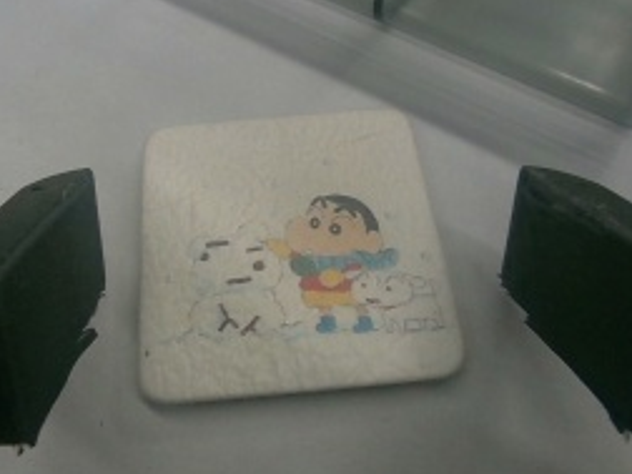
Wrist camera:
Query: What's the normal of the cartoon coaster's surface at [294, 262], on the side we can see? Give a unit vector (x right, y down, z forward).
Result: [0.06, -0.39, -0.92]
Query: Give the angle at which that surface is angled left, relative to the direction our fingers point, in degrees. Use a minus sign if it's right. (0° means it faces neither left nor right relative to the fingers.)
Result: 3
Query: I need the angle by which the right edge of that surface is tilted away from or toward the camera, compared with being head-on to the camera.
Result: 2° away.
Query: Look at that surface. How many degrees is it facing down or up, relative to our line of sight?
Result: 20° up.
